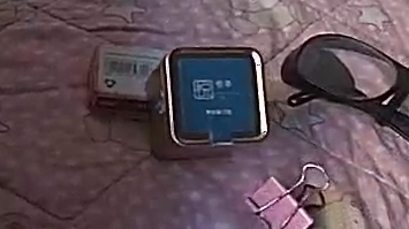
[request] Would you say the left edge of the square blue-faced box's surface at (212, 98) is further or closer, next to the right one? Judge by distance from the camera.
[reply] Closer
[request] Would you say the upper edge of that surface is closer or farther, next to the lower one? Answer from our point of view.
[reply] Farther
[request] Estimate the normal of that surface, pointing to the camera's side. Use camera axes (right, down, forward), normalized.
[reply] (0.25, -0.18, -0.95)
